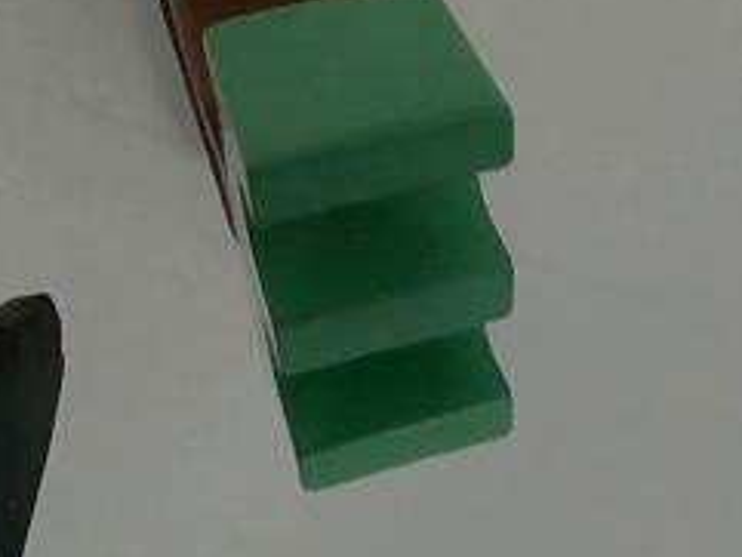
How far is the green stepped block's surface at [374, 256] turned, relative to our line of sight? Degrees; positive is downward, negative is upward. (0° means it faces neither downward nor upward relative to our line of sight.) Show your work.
Normal (right, down, forward): [-0.07, -0.46, -0.88]
Result: -29

